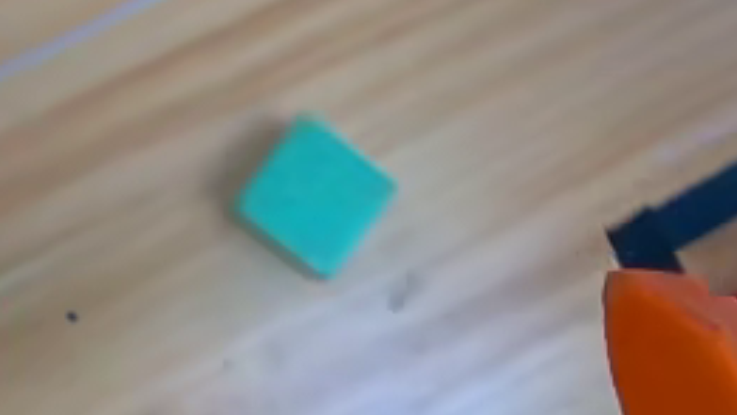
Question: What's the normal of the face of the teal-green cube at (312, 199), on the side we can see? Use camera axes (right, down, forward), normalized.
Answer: x=0.20, y=-0.06, z=-0.98

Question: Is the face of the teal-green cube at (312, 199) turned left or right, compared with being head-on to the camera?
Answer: Right

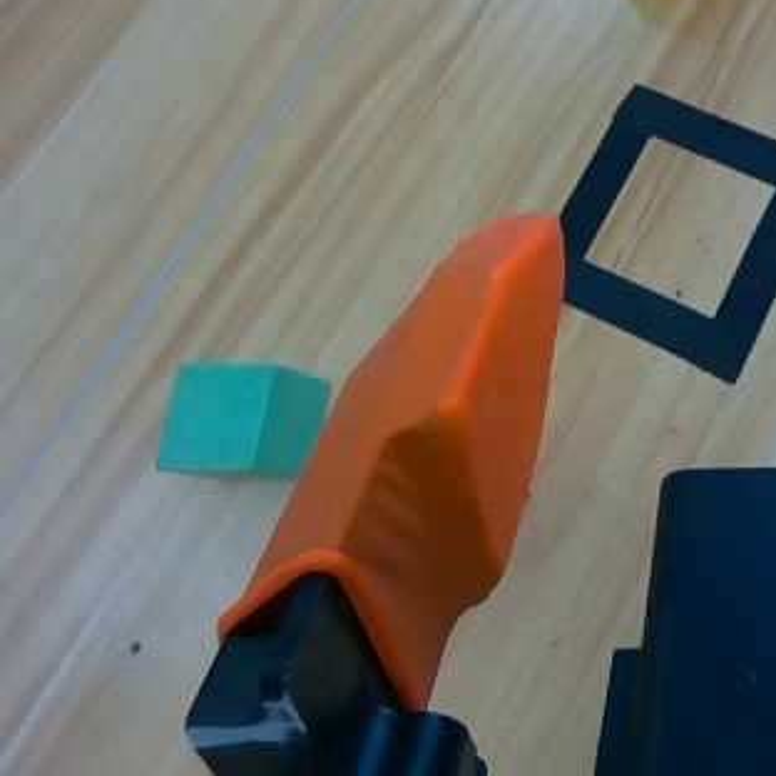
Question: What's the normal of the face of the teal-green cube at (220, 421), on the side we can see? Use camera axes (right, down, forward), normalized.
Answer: x=-0.46, y=-0.20, z=-0.87

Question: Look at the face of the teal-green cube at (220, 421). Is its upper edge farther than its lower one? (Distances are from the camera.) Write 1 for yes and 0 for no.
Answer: 1

